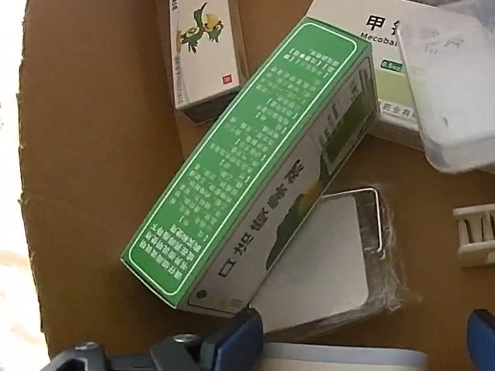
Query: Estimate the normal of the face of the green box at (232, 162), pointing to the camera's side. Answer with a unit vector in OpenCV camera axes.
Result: [-0.31, -0.33, -0.89]
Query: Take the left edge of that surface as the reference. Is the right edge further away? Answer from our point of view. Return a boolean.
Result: false
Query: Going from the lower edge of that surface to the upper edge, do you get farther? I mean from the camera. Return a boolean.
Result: true
